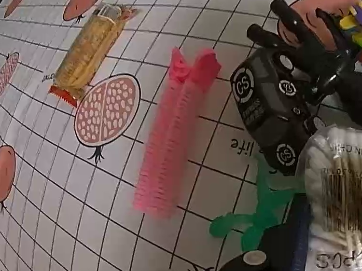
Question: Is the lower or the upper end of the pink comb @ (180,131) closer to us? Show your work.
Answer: Ends: lower (159,216); upper (209,49)
Axis, upper to lower (right, down, forward): x=-0.30, y=0.93, z=-0.20
Result: The lower end.

